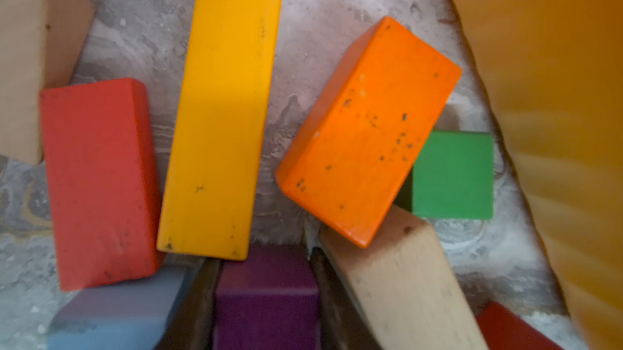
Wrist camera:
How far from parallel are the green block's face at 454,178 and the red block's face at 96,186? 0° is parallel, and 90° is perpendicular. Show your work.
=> Normal (right, down, forward): x=0.24, y=0.17, z=-0.96
Other normal: x=0.23, y=0.16, z=-0.96
Result: 0 deg.
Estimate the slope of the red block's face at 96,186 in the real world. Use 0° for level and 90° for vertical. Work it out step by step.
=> Normal (right, down, forward): x=0.23, y=0.16, z=-0.96
Up: x=0.23, y=0.16, z=-0.96
Result: 0 deg.
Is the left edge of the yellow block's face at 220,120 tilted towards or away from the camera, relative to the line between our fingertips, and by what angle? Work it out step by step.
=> Normal (right, down, forward): x=0.23, y=0.16, z=-0.96
Line between the fingertips: x=0.99, y=-0.02, z=0.16
Result: Towards by 4 deg.
